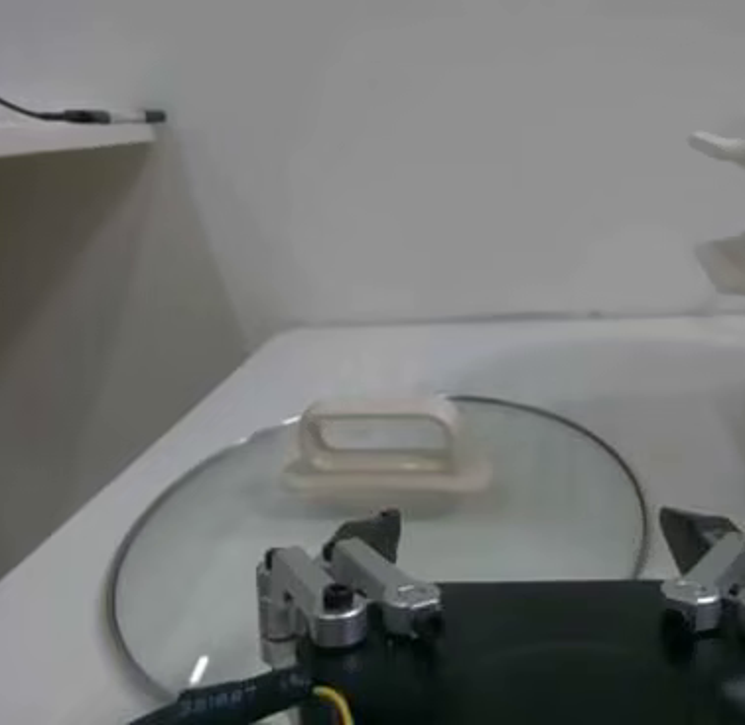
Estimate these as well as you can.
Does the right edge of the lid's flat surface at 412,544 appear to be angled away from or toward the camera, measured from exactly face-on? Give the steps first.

Normal (right, down, forward): x=-0.13, y=-0.92, z=-0.38
Result: Toward the camera

